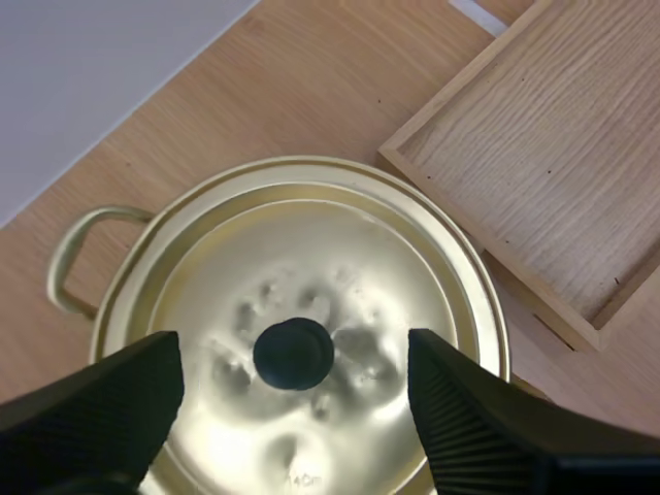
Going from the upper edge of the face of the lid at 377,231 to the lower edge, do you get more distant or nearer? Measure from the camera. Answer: Nearer.
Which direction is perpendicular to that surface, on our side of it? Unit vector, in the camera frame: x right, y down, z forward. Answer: x=-0.06, y=-0.21, z=-0.98
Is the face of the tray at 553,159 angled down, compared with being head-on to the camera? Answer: No.
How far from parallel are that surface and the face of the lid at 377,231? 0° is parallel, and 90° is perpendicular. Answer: 1 degree.
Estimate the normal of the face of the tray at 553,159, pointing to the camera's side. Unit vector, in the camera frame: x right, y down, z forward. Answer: x=-0.07, y=-0.19, z=-0.98
